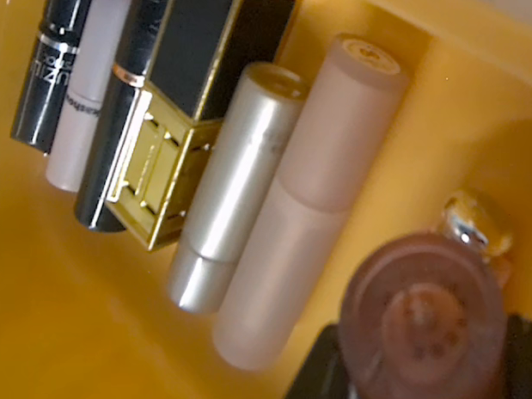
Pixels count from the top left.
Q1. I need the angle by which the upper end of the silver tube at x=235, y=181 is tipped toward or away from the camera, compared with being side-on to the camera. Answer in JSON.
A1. {"direction": "toward", "degrees": 34}

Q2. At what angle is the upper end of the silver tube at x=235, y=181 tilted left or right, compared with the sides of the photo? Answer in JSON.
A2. {"direction": "right", "degrees": 21}

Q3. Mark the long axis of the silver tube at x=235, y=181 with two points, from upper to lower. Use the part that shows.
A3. x=279, y=67 and x=185, y=310

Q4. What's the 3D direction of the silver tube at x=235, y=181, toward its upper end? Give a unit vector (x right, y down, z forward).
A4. [0.32, -0.78, -0.54]

